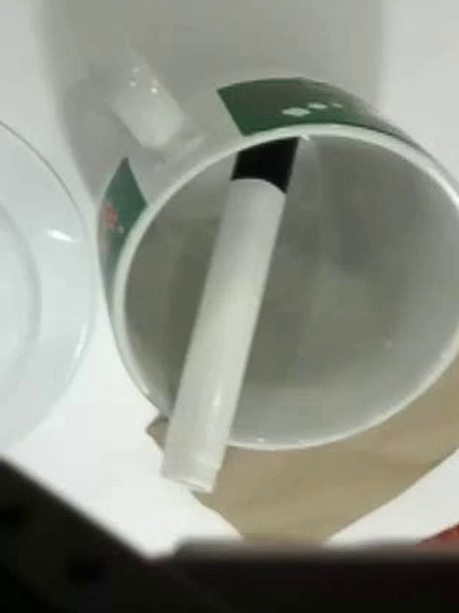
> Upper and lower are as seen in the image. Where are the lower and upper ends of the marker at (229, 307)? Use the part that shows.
(184, 487) and (274, 130)
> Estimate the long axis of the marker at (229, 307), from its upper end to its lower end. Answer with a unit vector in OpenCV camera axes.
[-0.24, 0.93, -0.27]
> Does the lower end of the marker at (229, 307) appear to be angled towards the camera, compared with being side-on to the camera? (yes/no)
Yes
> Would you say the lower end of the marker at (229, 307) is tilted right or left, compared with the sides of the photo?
Left
